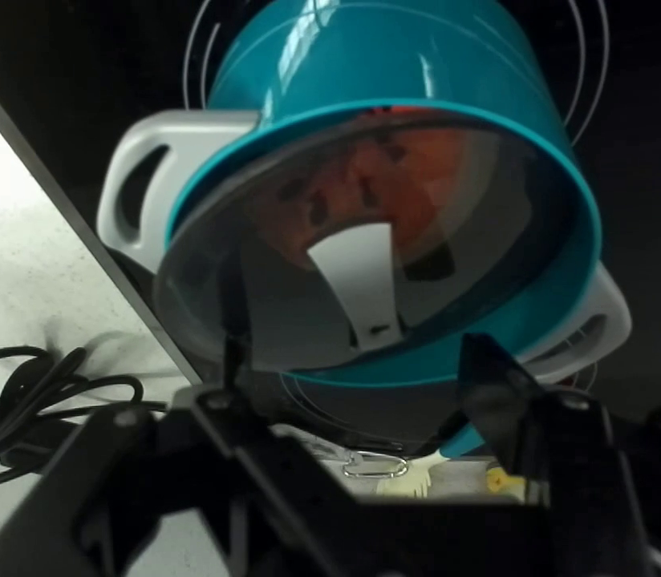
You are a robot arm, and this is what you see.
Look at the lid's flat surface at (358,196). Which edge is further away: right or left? right
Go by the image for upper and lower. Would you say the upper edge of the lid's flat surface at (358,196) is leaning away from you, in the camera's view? no
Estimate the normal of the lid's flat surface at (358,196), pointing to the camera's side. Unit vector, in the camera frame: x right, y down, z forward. (0.16, 0.78, -0.61)
